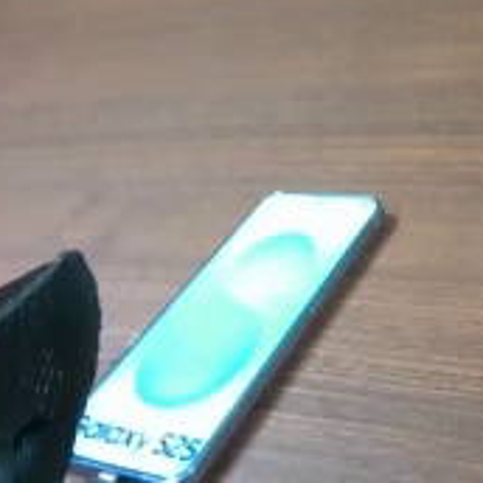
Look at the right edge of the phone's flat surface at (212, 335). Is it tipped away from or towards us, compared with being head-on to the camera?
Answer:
Towards us.
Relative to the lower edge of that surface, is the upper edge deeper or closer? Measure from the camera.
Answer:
Deeper.
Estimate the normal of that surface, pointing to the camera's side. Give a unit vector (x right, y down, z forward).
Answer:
(-0.36, -0.76, -0.54)
